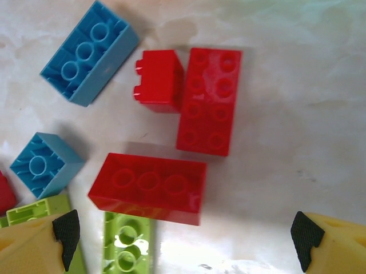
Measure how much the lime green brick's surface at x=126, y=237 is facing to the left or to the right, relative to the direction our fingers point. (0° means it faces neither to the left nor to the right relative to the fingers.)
left by 13 degrees
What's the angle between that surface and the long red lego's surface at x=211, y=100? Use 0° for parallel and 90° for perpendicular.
4 degrees
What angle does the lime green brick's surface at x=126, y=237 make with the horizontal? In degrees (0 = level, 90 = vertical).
1 degree
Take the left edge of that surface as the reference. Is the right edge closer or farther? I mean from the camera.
closer
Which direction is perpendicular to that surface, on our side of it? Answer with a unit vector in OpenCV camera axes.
x=-0.20, y=-0.09, z=-0.98
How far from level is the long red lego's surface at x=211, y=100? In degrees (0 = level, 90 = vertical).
3 degrees
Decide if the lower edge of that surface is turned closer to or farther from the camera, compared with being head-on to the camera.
closer
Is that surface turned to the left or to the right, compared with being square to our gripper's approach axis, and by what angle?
left by 9 degrees
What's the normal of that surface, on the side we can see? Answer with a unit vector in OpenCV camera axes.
x=-0.13, y=-0.08, z=-0.99
